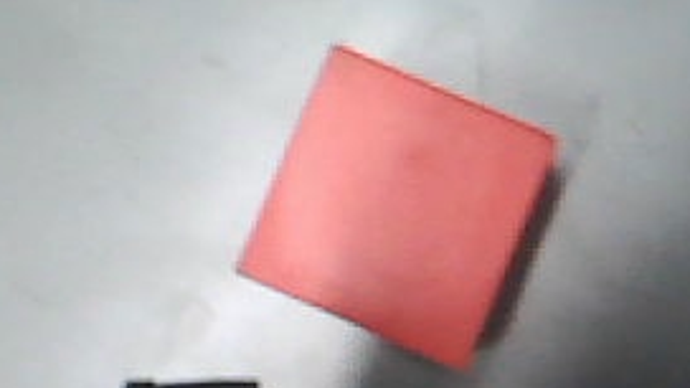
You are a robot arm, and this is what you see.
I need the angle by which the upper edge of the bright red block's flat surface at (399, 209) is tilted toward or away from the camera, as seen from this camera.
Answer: 4 deg away from the camera.
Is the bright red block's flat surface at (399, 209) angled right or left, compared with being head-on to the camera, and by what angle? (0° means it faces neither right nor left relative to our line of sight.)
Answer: 4 deg left.
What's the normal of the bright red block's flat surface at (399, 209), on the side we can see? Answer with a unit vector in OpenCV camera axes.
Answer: x=-0.10, y=-0.09, z=-0.99
